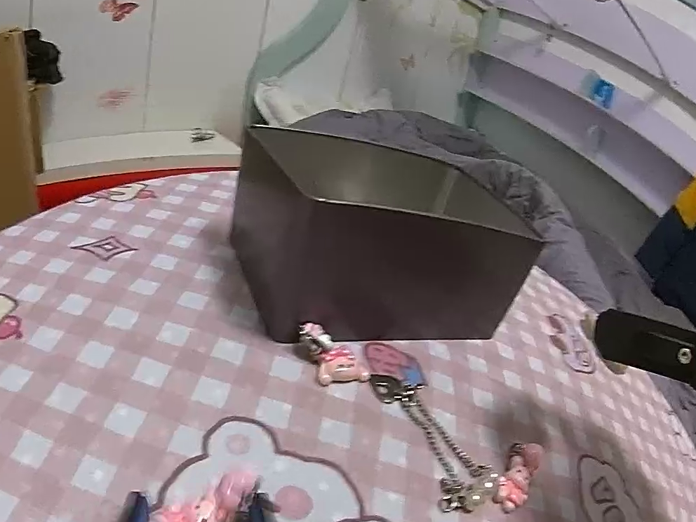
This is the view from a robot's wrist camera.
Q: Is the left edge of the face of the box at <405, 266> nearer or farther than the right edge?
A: Nearer.
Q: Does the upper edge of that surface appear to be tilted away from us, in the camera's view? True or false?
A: False.
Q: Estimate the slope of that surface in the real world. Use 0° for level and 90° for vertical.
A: 90 degrees.
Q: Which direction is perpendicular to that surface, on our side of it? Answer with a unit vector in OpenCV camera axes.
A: (0.39, 0.56, -0.73)
